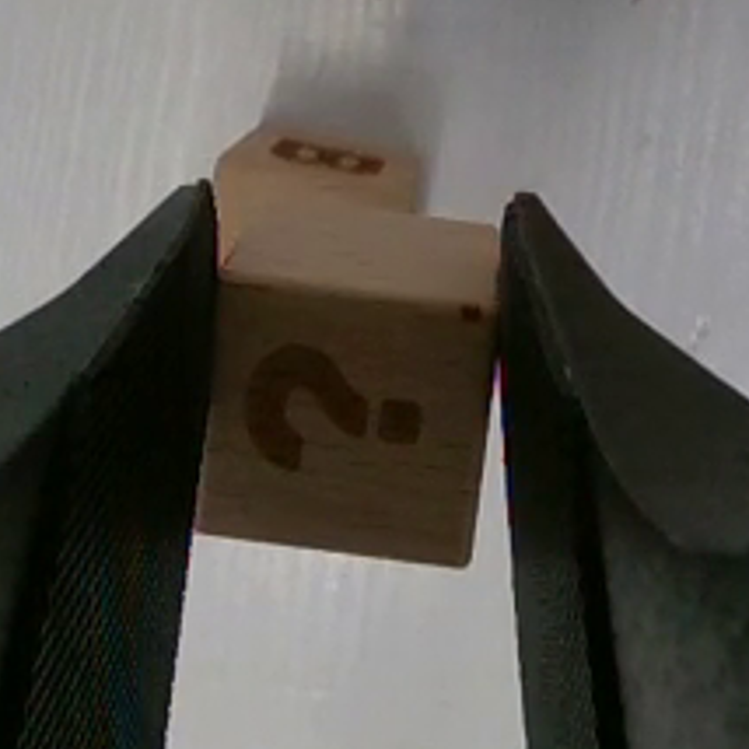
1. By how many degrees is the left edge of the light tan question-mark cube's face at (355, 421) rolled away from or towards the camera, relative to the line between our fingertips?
away from the camera by 6°
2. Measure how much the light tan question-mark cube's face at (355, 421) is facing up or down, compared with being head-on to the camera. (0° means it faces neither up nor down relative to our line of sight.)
down by 23°
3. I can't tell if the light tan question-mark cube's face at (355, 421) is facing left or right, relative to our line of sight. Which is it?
left
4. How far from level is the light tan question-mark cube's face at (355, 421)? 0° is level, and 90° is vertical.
0°
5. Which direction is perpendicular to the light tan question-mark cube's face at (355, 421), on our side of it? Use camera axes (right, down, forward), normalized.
[-0.14, 0.35, -0.93]
